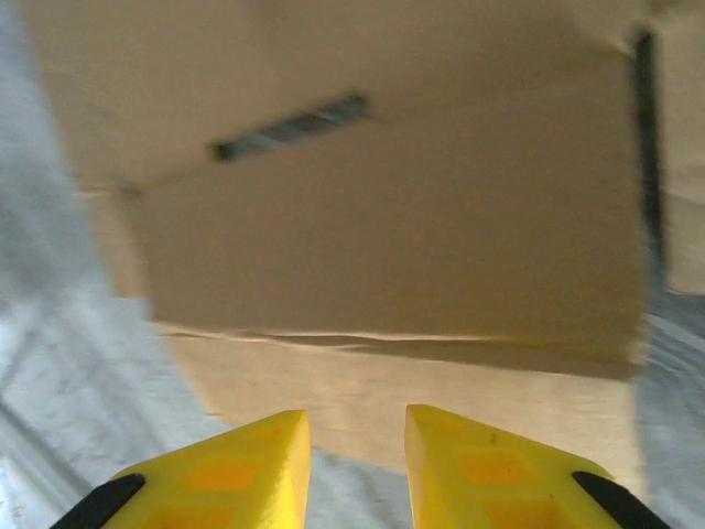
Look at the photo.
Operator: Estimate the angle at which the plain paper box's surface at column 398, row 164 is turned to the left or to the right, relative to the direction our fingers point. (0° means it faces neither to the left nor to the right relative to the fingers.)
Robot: 32 degrees left.
